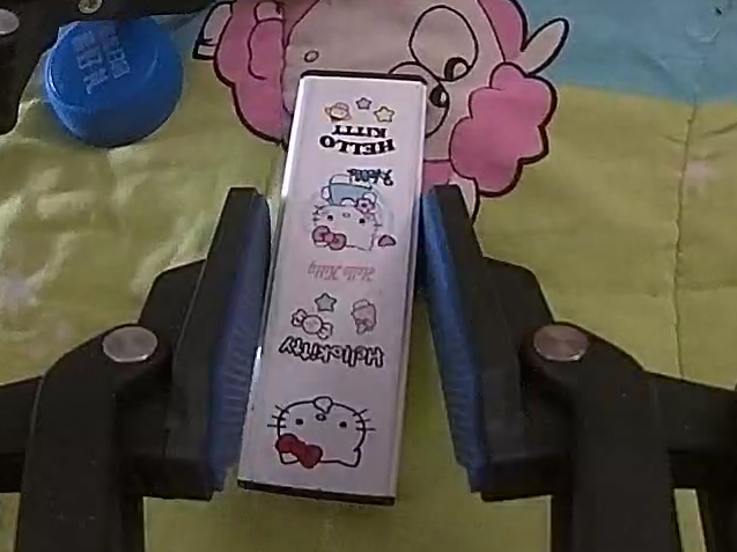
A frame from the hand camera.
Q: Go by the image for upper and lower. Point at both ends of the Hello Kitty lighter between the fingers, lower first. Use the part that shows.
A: 314,496 and 365,74
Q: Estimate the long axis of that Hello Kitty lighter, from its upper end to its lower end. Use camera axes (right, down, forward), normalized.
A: (-0.10, 0.96, -0.27)
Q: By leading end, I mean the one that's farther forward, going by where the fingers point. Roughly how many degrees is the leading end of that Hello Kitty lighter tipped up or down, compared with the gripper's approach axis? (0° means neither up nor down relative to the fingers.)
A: up by 39°
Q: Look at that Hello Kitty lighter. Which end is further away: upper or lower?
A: upper
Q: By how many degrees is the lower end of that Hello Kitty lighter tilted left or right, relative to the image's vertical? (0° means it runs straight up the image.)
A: left by 7°
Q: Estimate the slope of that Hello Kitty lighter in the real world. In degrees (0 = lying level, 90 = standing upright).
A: 0°
